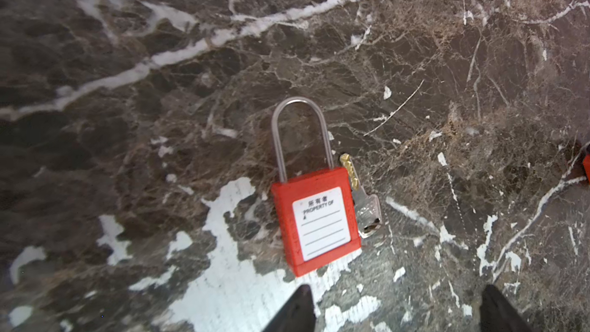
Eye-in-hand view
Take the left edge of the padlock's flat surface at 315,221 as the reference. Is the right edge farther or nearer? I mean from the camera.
Farther
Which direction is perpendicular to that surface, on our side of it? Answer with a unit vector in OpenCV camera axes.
x=0.24, y=0.04, z=-0.97
